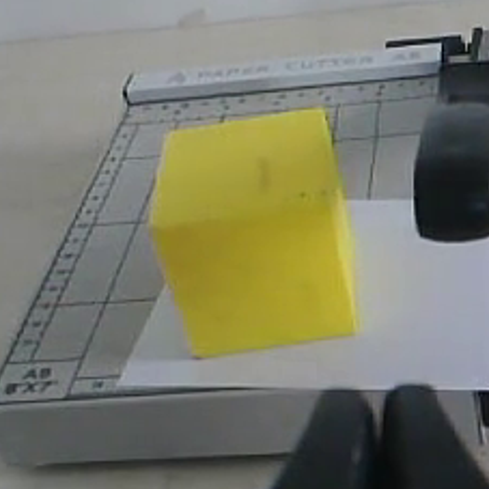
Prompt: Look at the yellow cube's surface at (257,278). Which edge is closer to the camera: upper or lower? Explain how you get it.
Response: Normal (right, down, forward): x=-0.02, y=0.62, z=-0.78
Result: the upper edge

